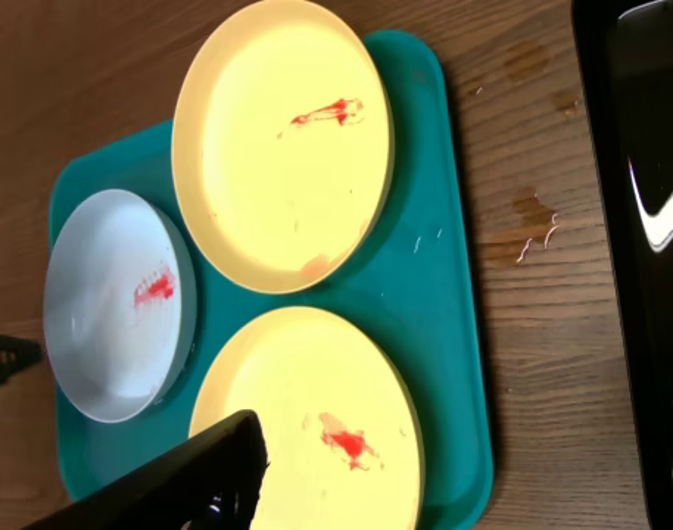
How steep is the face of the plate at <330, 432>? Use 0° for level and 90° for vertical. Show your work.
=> Normal (right, down, forward): (-0.66, -0.04, -0.75)
Up: (-0.64, -0.04, -0.77)
Result: 2°
